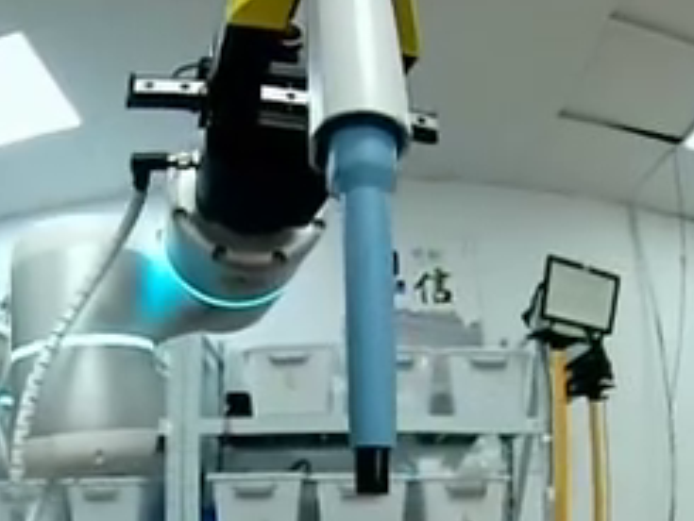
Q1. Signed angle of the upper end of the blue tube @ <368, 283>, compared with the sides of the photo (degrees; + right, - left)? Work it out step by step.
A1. Ends: upper <358, 117>; lower <372, 451>
Result: -2

